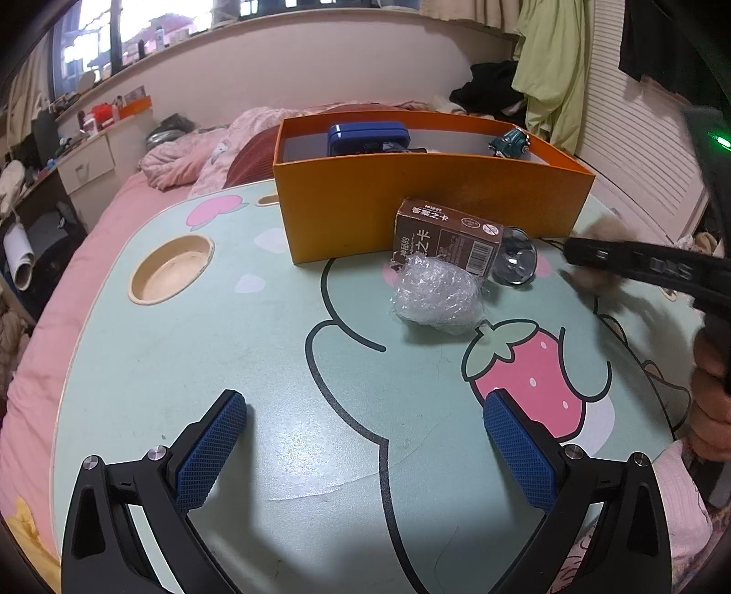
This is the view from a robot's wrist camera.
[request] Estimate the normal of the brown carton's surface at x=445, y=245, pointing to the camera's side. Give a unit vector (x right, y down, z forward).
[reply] (-0.39, 0.69, -0.60)
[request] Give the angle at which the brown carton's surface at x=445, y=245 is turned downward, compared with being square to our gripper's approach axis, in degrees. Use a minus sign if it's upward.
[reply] 37
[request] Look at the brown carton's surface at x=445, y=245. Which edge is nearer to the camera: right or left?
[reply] Right
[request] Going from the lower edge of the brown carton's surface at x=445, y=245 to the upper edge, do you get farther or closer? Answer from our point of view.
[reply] Closer
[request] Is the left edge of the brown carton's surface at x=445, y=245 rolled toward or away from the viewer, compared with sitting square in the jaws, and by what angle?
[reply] Away by 23°
